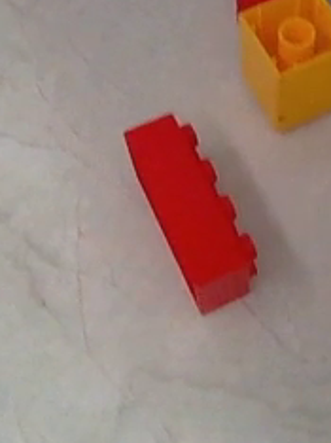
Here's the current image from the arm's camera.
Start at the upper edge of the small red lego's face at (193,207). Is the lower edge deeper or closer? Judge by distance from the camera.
closer
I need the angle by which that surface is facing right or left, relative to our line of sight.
left by 5 degrees
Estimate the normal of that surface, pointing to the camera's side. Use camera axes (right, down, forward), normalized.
x=-0.11, y=-0.38, z=-0.92
